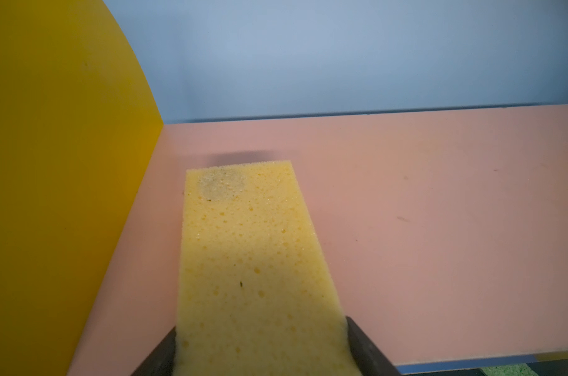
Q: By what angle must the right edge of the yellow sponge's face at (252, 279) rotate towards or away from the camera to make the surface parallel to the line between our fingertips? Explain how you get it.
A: Normal (right, down, forward): (0.08, -0.69, -0.72)
Line between the fingertips: (0.99, 0.00, 0.11)
Result: 0°.
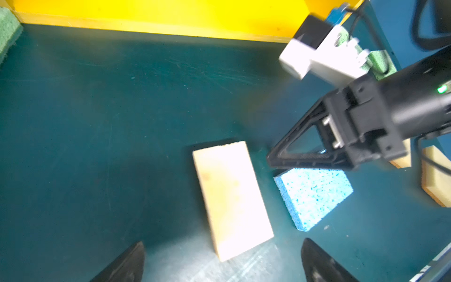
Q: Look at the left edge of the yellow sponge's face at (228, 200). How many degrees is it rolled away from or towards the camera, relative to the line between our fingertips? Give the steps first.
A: Normal (right, down, forward): (0.31, -0.31, -0.90)
Line between the fingertips: (1.00, 0.00, 0.04)
Result: Towards the camera by 16°.
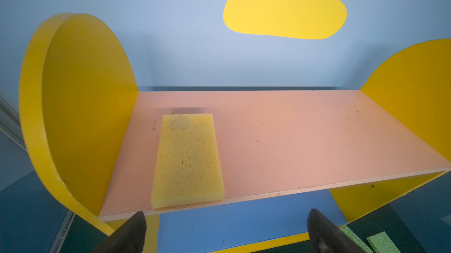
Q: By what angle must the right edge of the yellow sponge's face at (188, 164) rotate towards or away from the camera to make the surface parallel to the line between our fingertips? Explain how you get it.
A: Normal (right, down, forward): (0.12, -0.65, -0.75)
Line between the fingertips: (1.00, 0.00, 0.01)
Result: Turn it towards the camera by 7°.
